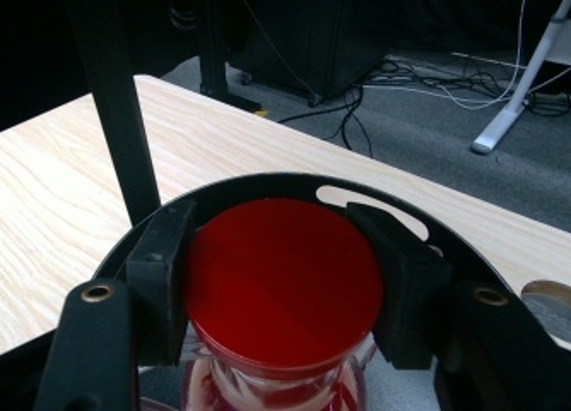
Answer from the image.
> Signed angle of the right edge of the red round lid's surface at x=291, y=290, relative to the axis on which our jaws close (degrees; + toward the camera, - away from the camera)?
2
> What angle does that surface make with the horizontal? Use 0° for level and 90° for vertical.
3°
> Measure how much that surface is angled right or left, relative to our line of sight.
Right by 6°
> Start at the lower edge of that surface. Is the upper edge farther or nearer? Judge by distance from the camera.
Farther
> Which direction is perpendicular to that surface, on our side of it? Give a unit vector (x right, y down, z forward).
(0.07, -0.71, -0.70)
